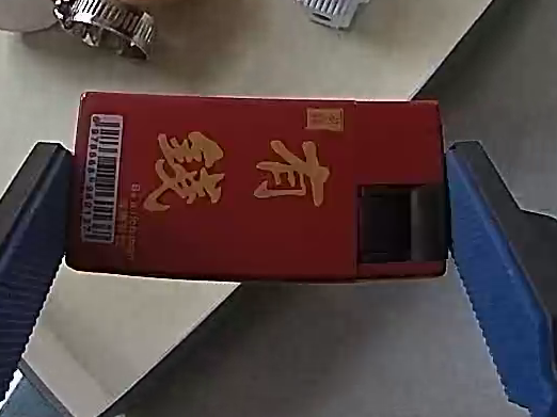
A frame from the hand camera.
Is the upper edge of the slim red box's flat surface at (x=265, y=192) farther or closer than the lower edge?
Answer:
Farther.
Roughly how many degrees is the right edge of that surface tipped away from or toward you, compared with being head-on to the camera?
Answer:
Away from me by 1 degree.
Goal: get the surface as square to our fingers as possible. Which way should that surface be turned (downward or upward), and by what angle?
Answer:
Turn it downward by 45 degrees.
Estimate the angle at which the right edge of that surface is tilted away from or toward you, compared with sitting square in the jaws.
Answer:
0 degrees.
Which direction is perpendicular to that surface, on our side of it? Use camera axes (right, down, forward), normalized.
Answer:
x=0.03, y=-0.18, z=-0.98
